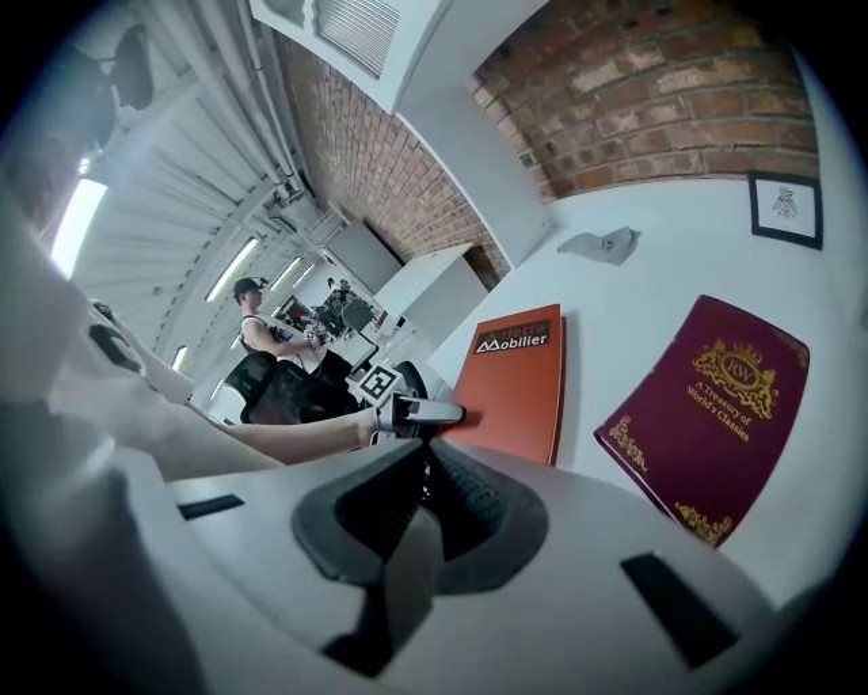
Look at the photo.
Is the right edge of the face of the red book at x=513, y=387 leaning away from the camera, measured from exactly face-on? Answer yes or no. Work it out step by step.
Normal (right, down, forward): x=-0.63, y=-0.60, z=-0.50
Result: no
